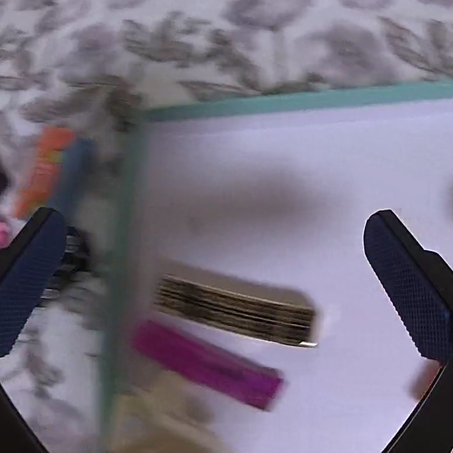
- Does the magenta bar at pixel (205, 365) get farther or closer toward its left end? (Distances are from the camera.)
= farther
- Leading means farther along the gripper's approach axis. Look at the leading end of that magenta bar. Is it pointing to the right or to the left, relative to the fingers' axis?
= left
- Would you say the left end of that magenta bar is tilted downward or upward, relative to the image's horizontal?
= up
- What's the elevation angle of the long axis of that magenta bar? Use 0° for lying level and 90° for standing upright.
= 2 degrees
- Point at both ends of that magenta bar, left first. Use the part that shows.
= (136, 327) and (277, 396)
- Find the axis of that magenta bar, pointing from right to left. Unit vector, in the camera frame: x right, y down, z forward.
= (-0.88, -0.36, 0.29)
